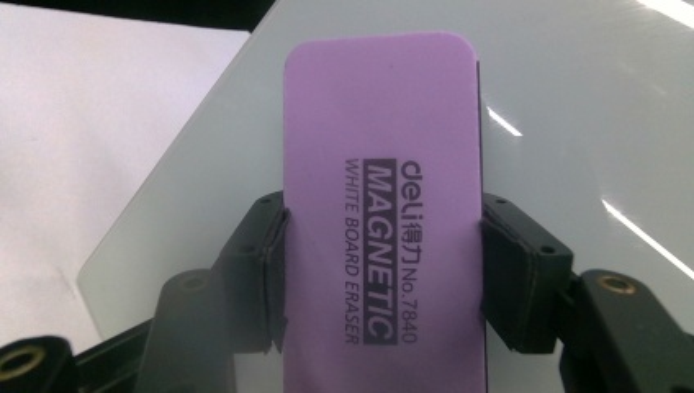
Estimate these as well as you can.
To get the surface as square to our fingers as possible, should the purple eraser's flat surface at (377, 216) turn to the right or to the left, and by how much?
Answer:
turn it 7° right
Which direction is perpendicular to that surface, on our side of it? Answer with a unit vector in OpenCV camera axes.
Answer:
x=-0.11, y=-0.03, z=-0.99
